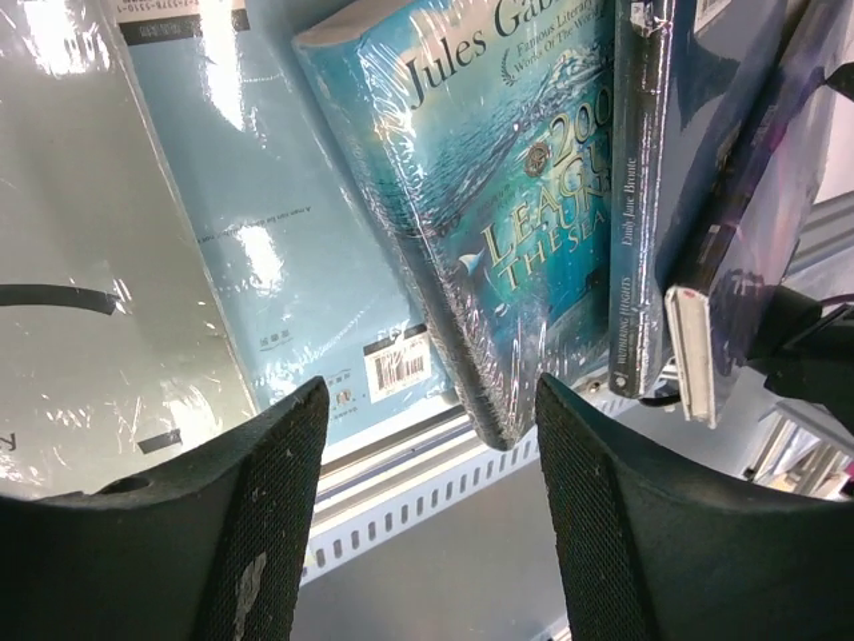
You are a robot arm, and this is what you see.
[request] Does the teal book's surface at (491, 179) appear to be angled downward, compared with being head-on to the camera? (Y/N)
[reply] Y
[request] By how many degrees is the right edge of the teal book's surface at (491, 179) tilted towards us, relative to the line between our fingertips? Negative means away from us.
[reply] -41
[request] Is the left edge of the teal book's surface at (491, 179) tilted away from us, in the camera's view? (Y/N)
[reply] N
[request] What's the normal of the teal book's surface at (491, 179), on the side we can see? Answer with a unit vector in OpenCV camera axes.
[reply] [0.65, 0.41, -0.64]
